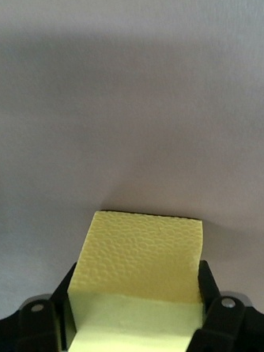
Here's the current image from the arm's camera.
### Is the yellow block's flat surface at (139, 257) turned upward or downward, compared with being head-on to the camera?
Up.

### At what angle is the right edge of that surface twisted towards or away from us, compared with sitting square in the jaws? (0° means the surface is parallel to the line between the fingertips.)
Away by 6 degrees.

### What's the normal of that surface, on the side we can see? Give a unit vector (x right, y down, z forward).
(0.06, -0.88, -0.47)

